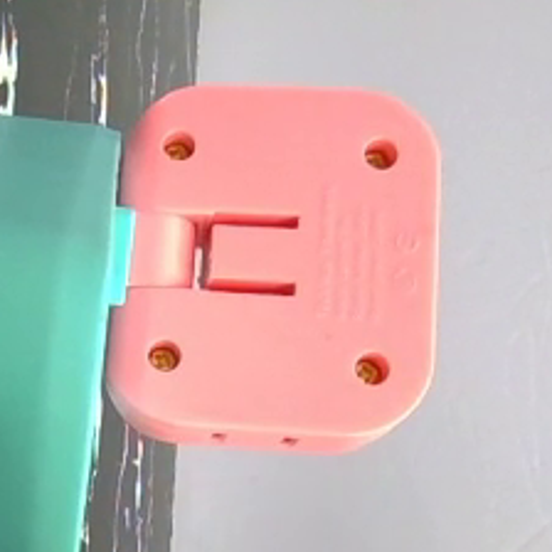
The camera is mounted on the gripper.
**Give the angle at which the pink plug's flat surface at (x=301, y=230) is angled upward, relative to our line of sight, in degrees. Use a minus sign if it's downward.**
25

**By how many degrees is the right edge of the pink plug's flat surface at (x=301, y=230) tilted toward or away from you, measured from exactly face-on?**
away by 10 deg

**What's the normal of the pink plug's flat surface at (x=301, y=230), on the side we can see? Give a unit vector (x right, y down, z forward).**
x=0.14, y=-0.37, z=-0.92

